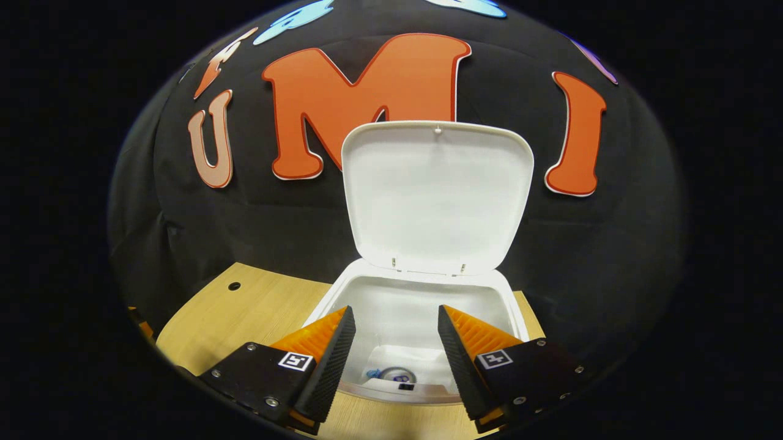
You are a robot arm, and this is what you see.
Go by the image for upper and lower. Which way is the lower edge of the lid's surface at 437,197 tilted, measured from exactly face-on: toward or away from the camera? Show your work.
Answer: Normal (right, down, forward): [-0.25, 0.47, -0.85]
Result: away
